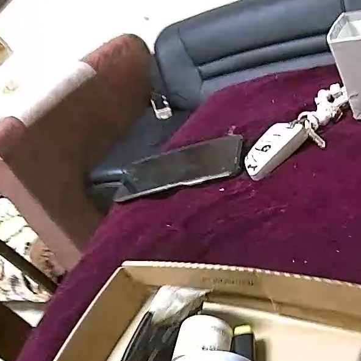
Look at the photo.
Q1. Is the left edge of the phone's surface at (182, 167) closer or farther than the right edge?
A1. farther

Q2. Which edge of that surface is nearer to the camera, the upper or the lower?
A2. the lower edge

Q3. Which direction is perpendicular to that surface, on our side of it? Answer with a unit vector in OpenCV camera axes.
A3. x=-0.44, y=-0.72, z=-0.53

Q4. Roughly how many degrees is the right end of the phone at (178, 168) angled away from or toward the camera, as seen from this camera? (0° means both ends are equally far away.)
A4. 25 deg toward the camera

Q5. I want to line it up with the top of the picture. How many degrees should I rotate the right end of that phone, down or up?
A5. turn it 16 deg down

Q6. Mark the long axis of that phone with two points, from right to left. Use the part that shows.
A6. (246, 151) and (110, 190)

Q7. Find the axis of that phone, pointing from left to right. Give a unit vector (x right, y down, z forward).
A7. x=0.88, y=-0.24, z=-0.41

